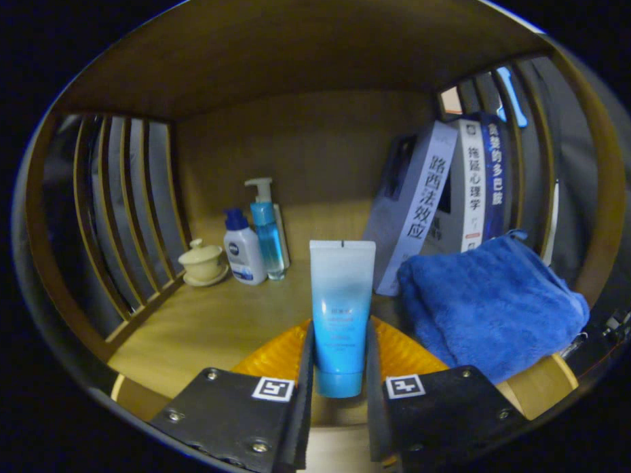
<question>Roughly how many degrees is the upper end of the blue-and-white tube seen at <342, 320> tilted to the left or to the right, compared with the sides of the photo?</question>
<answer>2° to the right</answer>
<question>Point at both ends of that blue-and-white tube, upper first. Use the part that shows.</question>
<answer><346, 240> and <339, 398></answer>
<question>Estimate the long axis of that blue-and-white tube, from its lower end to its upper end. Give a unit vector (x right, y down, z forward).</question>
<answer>x=0.05, y=-0.99, z=0.12</answer>
